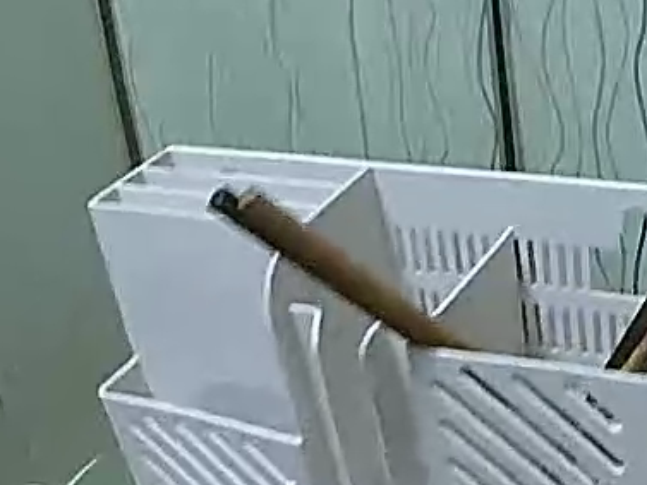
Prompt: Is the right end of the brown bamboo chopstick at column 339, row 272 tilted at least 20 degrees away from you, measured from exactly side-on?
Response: Yes

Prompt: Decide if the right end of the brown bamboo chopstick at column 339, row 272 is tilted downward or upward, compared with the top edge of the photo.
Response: Down

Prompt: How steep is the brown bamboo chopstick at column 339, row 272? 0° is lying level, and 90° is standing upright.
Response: 50 degrees

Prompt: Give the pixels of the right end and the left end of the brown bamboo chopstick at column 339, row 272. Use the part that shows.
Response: column 462, row 355 and column 219, row 186

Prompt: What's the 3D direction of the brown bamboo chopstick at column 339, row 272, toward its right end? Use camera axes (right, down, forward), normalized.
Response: (0.73, 0.51, 0.44)

